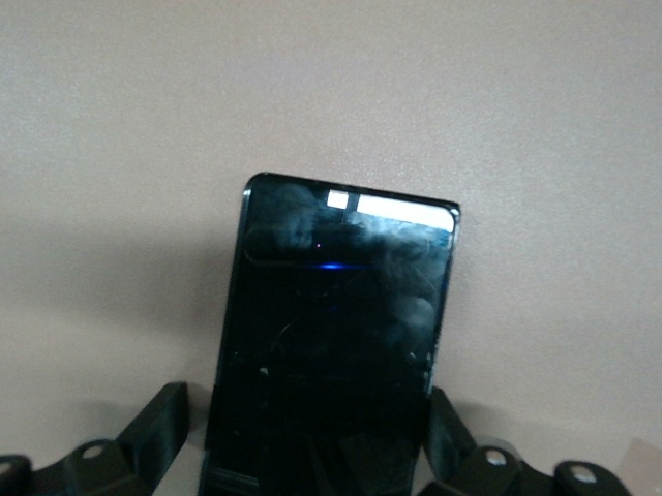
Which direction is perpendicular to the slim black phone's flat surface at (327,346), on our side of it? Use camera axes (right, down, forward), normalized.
(-0.03, 0.05, -1.00)
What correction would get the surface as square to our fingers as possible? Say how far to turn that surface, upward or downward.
Turn it down by 4°.
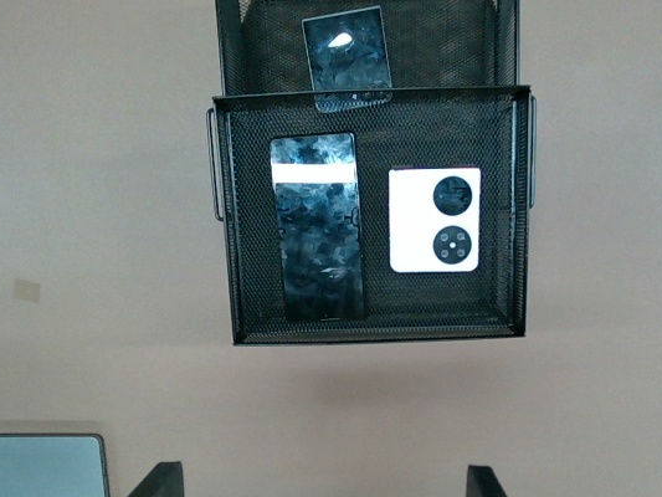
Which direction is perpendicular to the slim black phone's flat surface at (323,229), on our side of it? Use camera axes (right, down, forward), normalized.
(-0.11, 0.09, -0.99)
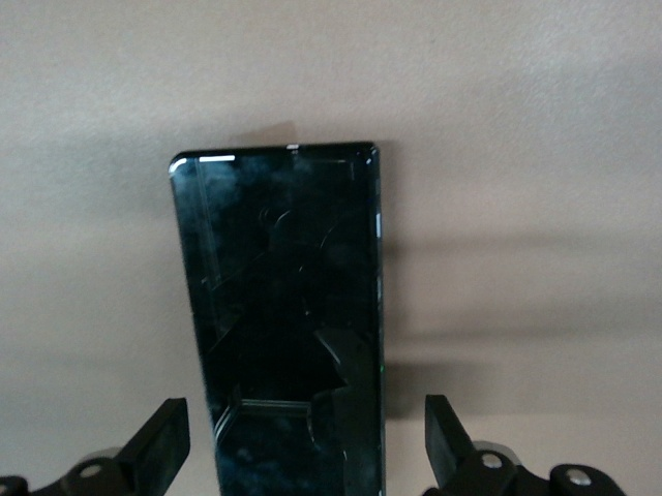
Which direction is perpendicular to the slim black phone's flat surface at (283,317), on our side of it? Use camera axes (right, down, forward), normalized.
(-0.13, 0.27, -0.95)
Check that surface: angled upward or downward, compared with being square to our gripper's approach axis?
Down.
